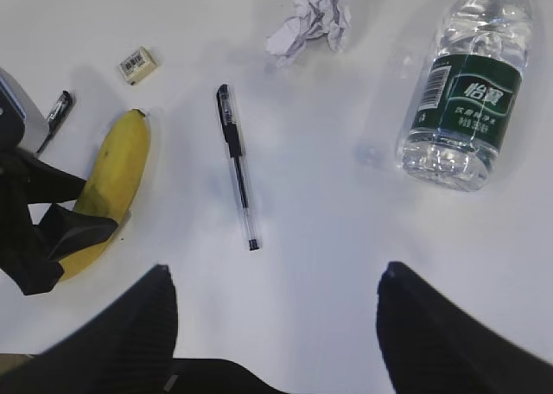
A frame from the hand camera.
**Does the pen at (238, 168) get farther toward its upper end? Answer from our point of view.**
Yes.

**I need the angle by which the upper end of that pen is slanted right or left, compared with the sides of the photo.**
11 degrees left.

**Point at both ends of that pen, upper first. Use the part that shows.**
(221, 85) and (254, 250)

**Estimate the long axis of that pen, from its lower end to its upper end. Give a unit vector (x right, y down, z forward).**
(-0.20, -0.97, 0.10)

